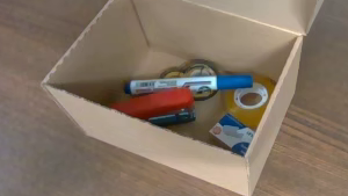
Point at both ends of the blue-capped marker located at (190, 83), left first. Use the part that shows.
(124, 86) and (252, 81)
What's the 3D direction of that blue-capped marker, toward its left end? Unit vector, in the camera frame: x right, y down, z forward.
x=-0.98, y=0.05, z=0.20
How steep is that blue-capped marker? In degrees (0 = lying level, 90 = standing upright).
0°
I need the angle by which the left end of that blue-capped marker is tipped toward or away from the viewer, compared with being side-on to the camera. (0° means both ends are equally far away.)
10° away
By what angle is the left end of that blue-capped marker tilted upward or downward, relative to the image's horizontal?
2° down
